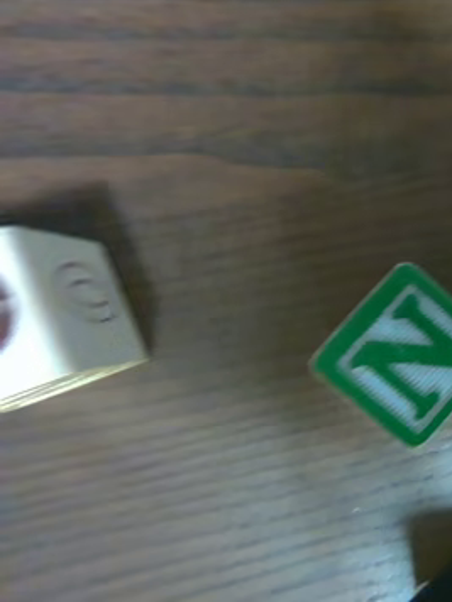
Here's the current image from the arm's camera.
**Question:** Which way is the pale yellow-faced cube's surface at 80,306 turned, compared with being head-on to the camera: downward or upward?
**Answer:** Up

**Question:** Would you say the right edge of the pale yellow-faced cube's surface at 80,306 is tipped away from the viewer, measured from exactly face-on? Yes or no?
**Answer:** Yes

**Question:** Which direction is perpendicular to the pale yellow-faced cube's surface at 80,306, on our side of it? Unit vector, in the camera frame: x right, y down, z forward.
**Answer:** (0.89, -0.33, -0.32)

